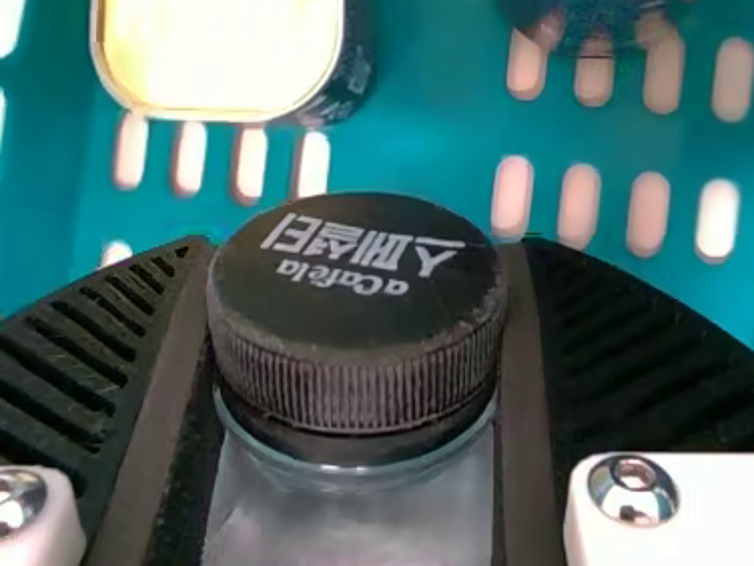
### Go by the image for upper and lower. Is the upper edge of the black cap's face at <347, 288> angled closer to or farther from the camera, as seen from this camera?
farther from the camera

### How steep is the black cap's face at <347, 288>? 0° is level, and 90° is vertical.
59 degrees

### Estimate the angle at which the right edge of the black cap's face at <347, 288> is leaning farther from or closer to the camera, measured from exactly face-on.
5 degrees closer to the camera

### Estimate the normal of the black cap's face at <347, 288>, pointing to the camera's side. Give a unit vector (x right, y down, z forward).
[-0.03, -0.79, -0.62]

